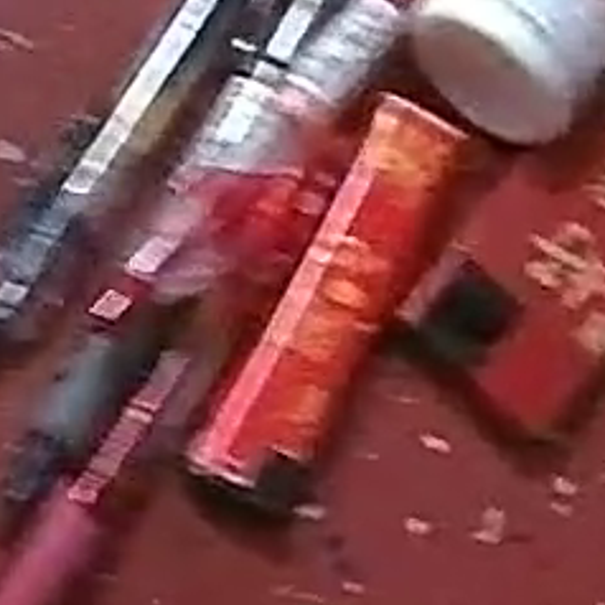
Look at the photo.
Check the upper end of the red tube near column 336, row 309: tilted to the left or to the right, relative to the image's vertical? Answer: to the right
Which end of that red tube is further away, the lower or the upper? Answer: the upper end
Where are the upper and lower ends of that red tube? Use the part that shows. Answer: column 437, row 114 and column 229, row 502
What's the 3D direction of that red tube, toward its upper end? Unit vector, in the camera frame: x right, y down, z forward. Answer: [0.46, -0.84, 0.28]
